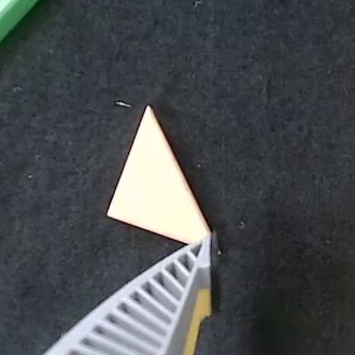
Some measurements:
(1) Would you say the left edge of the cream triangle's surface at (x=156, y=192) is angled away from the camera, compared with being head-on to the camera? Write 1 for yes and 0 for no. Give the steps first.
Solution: Normal (right, down, forward): x=-0.15, y=-0.18, z=-0.97
Result: 1
